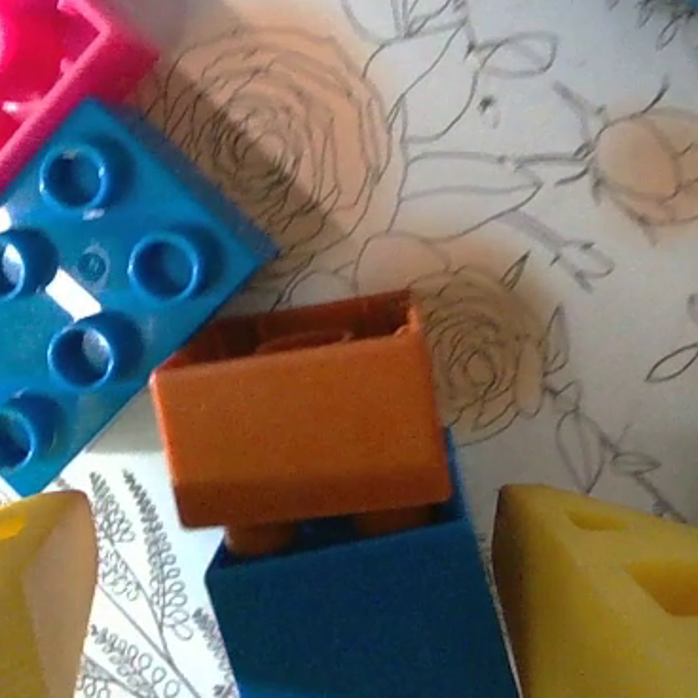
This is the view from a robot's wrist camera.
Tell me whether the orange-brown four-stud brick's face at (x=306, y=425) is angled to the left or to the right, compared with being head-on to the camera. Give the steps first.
Normal (right, down, forward): x=-0.08, y=0.18, z=-0.98
Result: left
